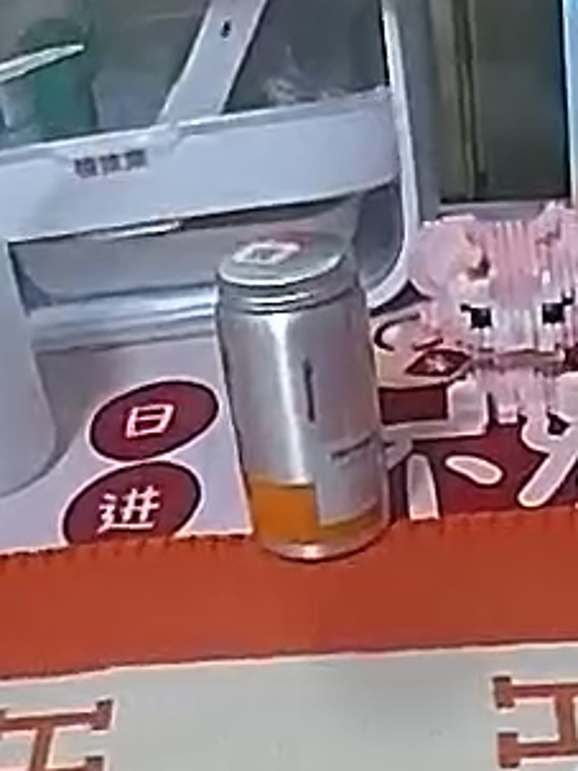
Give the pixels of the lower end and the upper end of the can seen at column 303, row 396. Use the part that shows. column 327, row 557 and column 281, row 235
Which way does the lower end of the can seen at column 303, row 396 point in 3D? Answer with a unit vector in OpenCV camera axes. (0.14, 0.91, 0.39)
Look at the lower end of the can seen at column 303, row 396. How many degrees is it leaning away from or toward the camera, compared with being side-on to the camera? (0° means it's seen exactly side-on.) Away by 24 deg
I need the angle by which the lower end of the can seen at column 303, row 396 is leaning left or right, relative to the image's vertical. Right by 8 deg
